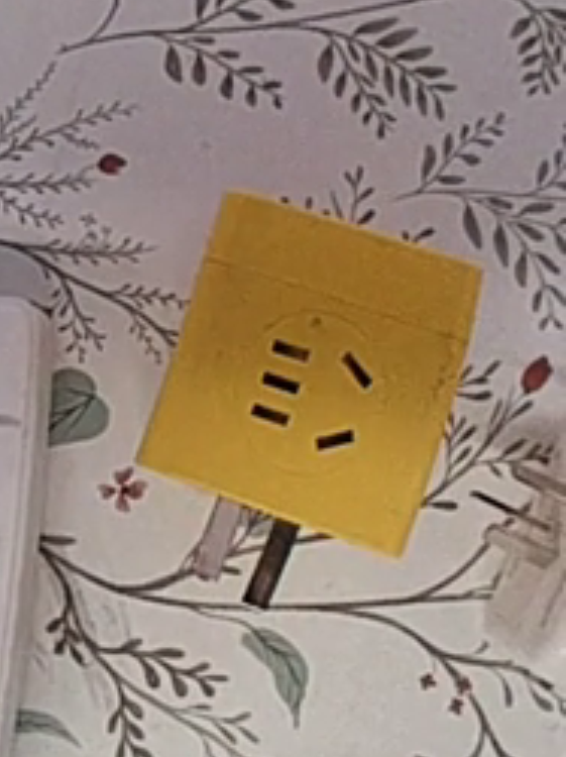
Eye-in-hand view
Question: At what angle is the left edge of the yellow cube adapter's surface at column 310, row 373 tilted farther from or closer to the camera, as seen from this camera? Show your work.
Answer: Normal (right, down, forward): [0.07, -0.08, -0.99]
Result: 5° closer

